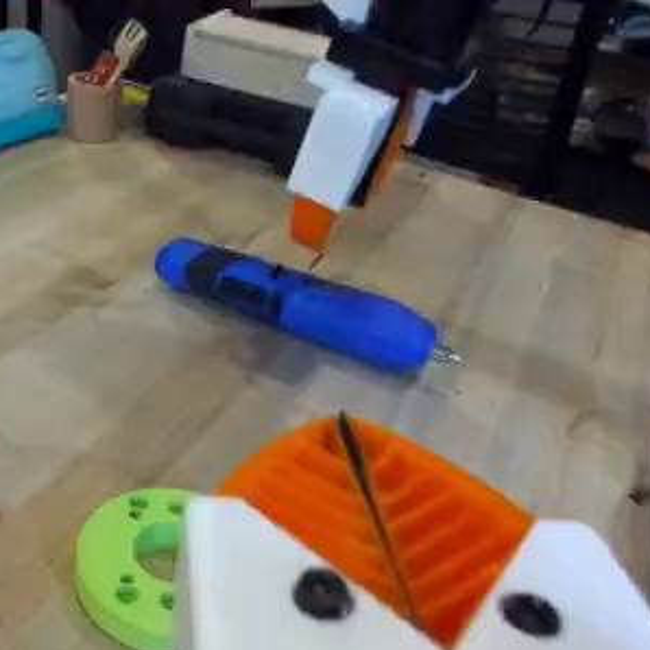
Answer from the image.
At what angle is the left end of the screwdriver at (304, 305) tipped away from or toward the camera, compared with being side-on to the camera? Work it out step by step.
Ends: left (158, 253); right (459, 360)
Axis, right to left (right, down, forward): [-0.91, -0.34, 0.24]
Result: 16 degrees away
